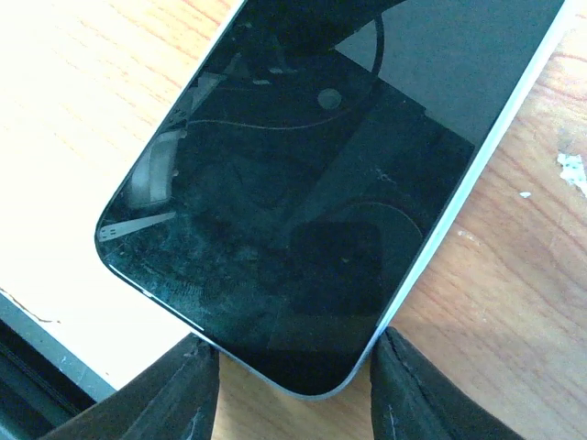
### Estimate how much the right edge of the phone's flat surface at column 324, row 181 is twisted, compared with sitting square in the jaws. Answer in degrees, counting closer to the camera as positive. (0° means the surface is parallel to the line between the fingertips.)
4

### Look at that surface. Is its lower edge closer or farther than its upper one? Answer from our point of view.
closer

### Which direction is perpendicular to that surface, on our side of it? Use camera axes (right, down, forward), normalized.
(-0.09, -0.08, -0.99)

